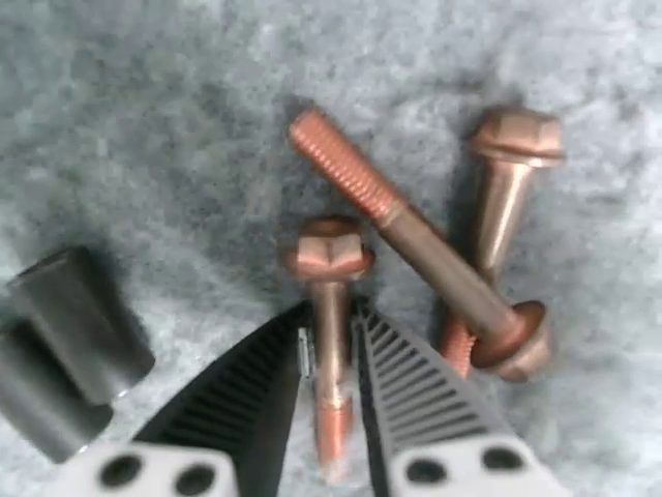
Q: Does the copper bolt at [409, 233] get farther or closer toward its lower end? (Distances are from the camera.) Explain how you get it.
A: Ends: lower [529, 356]; upper [297, 118]
Axis, upper to lower (right, down, forward): [0.71, 0.68, 0.18]
Result: Farther
